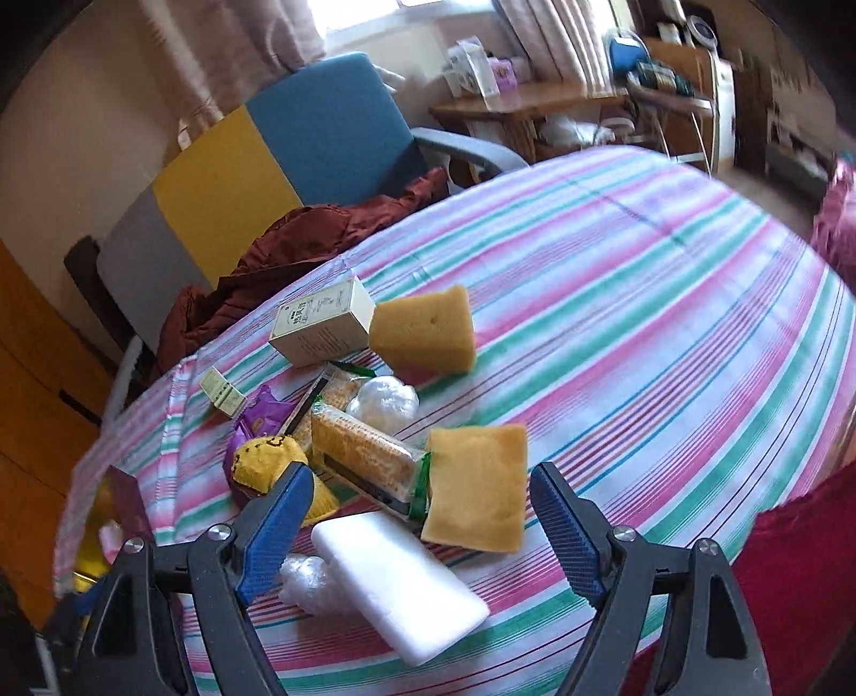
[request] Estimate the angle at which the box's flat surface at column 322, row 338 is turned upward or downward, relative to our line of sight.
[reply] 45° down
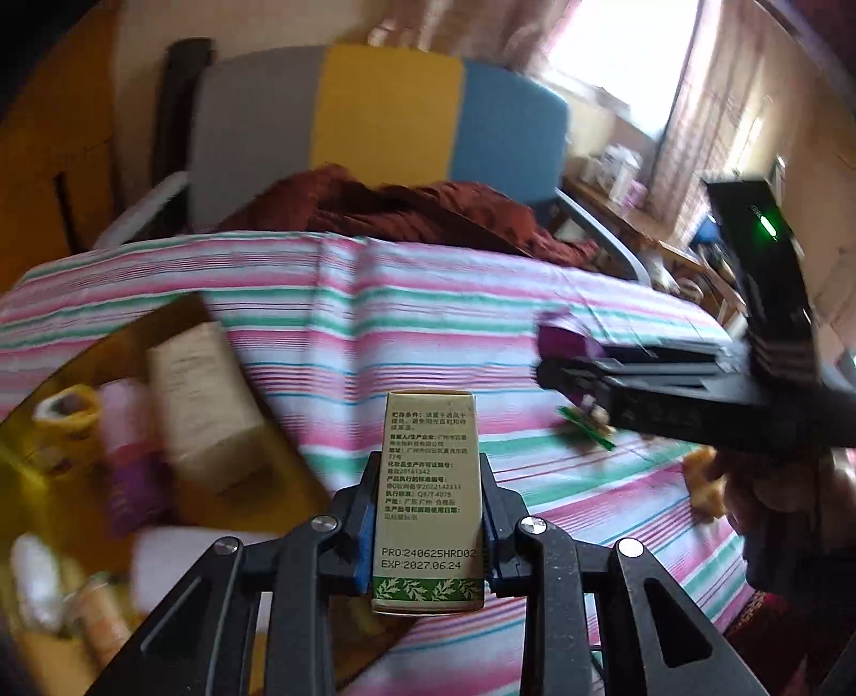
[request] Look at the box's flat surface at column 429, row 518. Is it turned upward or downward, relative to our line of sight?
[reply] up
